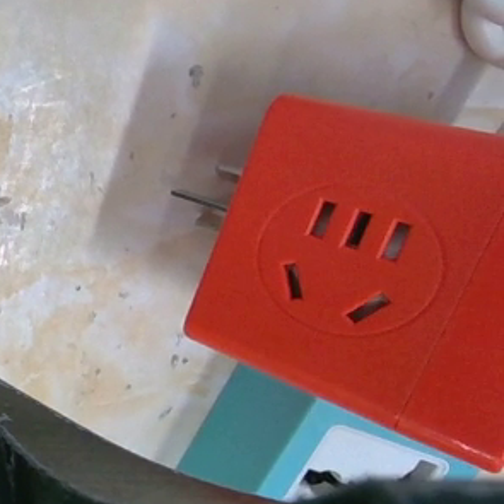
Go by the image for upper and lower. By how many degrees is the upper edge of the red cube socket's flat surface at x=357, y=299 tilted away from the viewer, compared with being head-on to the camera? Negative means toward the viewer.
-5
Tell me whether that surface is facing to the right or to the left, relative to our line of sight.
Left.
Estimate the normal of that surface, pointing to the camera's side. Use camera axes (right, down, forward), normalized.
x=-0.30, y=0.04, z=-0.95
